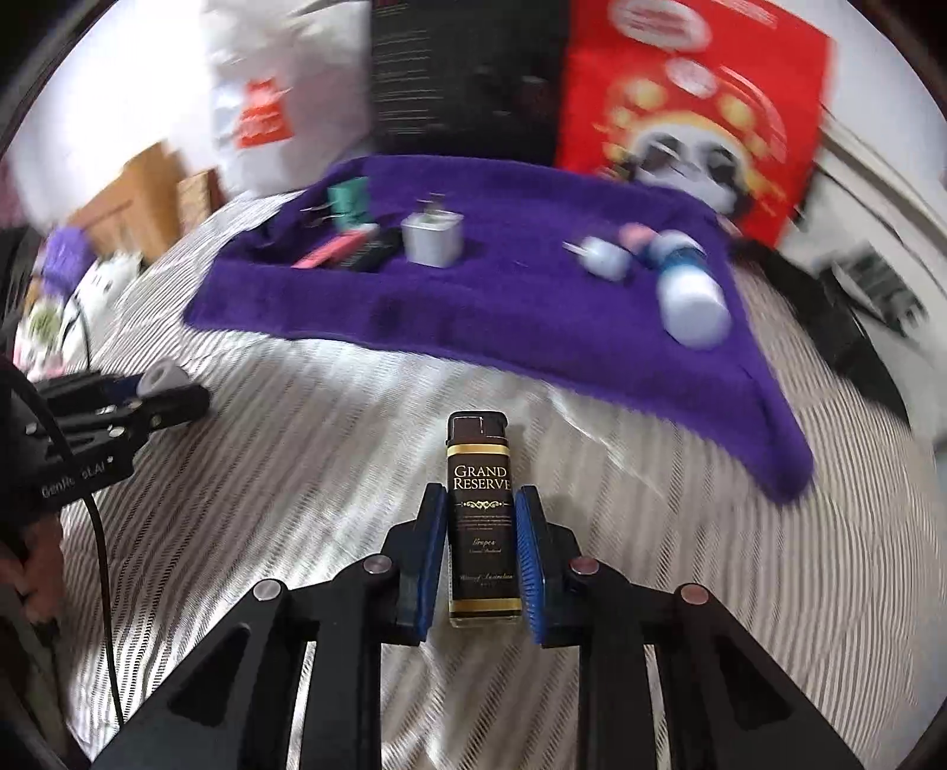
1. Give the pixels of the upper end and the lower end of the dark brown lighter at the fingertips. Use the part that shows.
478,411 and 484,625
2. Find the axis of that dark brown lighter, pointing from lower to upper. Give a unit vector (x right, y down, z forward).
[-0.01, -0.84, 0.55]
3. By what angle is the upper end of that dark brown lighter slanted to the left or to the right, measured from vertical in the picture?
To the left by 1 degree
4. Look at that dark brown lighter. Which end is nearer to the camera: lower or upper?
The lower end
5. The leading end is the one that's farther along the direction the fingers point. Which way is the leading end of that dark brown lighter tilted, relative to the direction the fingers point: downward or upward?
Upward
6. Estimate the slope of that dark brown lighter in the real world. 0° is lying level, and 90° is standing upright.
6 degrees
